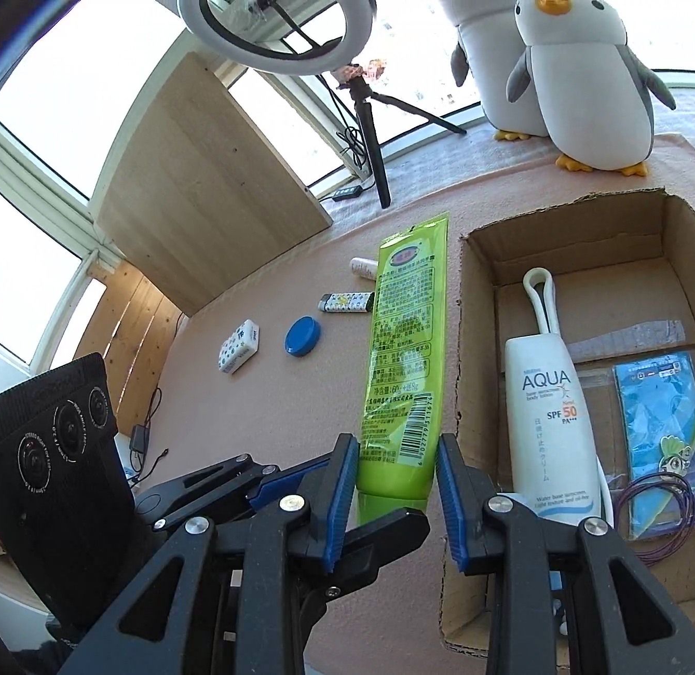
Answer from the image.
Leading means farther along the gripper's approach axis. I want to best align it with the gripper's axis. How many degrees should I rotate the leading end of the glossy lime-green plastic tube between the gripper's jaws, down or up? Turn it 56 degrees down
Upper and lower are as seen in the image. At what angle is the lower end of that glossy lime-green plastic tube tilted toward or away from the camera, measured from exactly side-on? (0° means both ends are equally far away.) 23 degrees toward the camera
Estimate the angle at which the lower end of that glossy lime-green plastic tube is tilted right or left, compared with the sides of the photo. 4 degrees left
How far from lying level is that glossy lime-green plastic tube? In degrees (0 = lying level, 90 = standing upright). 7 degrees
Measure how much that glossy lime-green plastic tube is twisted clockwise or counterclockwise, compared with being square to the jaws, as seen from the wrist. 5 degrees clockwise
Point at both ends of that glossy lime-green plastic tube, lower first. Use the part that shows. (393,529) and (414,210)
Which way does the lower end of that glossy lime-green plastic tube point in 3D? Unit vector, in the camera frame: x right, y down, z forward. (-0.13, 0.91, -0.38)
